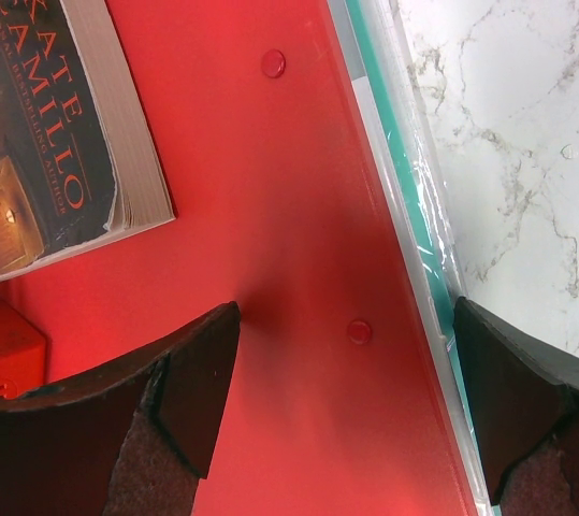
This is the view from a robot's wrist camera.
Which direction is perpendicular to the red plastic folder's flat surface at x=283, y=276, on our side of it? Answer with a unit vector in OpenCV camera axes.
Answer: [-0.43, 0.19, -0.88]
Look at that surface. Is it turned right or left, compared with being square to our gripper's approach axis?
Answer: Left.
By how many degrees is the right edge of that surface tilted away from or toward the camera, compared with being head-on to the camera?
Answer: Toward by 27°.
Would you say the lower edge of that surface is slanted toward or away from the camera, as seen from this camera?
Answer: Away.
